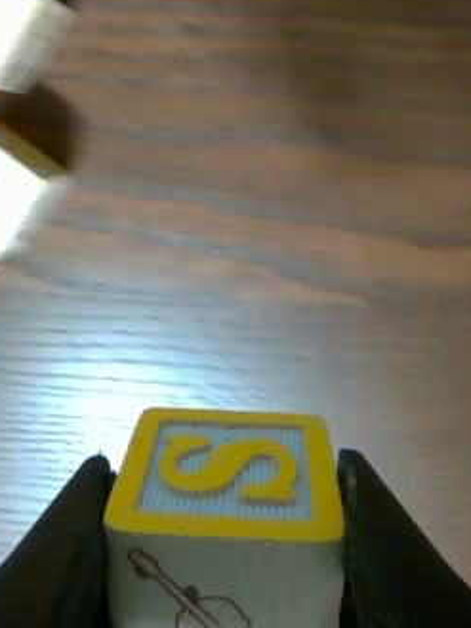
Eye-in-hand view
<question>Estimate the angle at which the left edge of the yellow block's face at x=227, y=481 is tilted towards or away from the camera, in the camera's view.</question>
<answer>4 deg towards</answer>
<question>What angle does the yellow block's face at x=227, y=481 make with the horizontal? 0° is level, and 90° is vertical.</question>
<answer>83 deg</answer>
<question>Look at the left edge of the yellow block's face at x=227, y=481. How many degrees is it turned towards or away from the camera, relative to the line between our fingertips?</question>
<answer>2 deg towards</answer>
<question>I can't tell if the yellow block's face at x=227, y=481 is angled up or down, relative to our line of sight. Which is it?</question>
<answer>up</answer>
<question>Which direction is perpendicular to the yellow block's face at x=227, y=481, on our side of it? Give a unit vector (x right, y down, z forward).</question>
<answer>(0.04, -0.92, -0.40)</answer>
